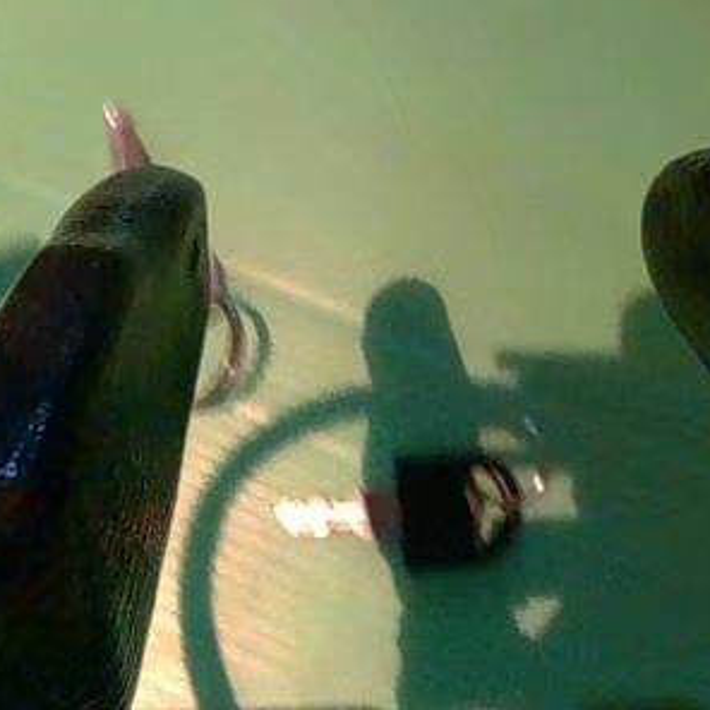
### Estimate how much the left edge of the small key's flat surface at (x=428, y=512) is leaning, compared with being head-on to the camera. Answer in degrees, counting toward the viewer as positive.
-1

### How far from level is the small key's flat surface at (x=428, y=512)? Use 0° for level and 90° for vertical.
3°.

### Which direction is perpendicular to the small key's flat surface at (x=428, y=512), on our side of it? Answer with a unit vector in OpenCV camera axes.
x=-0.09, y=-0.19, z=-0.98

